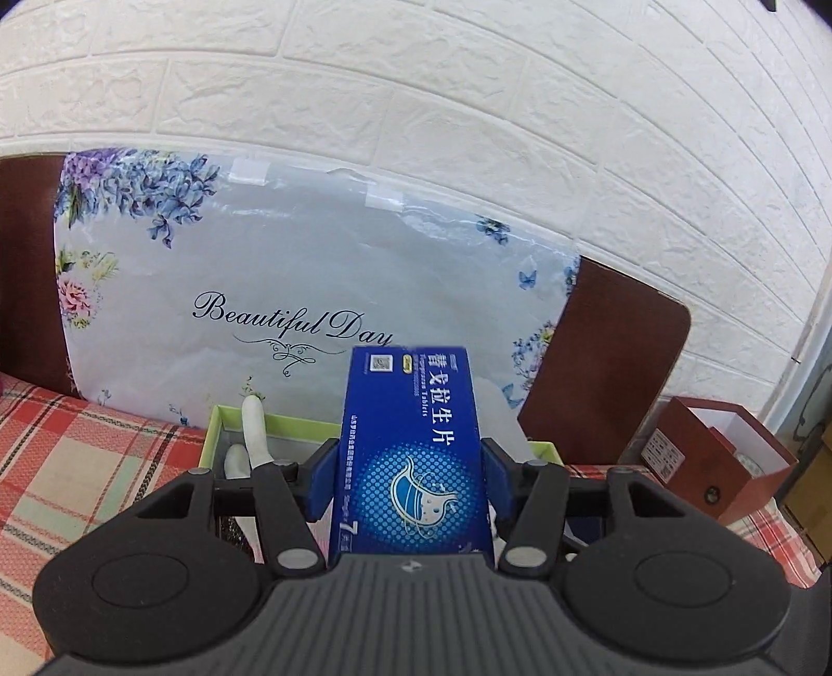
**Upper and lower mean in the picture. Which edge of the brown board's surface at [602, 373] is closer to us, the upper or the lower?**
upper

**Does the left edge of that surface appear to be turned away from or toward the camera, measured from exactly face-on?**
toward

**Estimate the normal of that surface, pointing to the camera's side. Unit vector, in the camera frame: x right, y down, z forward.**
[0.17, 0.43, -0.89]

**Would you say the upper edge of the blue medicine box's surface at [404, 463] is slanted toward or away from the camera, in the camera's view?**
away

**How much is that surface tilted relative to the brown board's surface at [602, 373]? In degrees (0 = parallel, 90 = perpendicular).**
68°

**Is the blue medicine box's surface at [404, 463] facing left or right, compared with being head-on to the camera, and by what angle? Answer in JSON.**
{"direction": "none", "degrees": 0}

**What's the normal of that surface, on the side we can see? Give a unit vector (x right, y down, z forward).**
[0.02, -0.67, -0.74]

